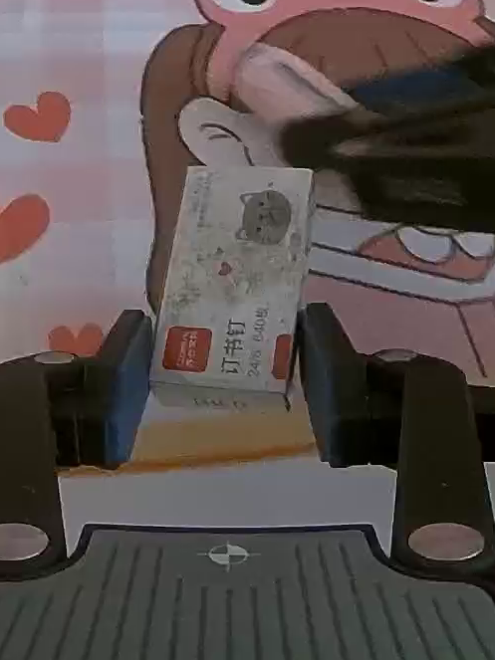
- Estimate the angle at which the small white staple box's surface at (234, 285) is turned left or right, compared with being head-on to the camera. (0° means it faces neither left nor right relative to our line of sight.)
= 5 degrees left
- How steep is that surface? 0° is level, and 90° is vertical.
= 12 degrees
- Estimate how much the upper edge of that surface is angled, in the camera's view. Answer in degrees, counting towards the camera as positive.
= -28
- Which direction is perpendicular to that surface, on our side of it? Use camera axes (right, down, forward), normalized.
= x=-0.06, y=-0.41, z=-0.91
